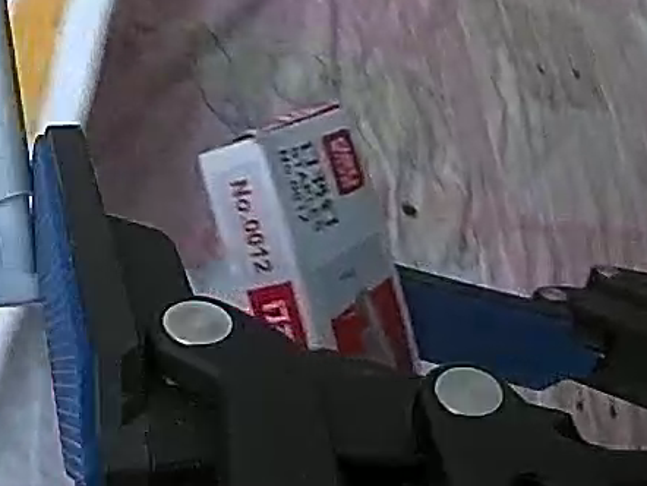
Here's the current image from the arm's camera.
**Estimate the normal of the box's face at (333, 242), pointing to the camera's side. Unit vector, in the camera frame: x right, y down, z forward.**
[0.81, -0.17, -0.57]

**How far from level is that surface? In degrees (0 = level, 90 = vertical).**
14°.

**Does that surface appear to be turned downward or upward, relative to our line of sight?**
Upward.

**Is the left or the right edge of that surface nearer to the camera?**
The left edge.

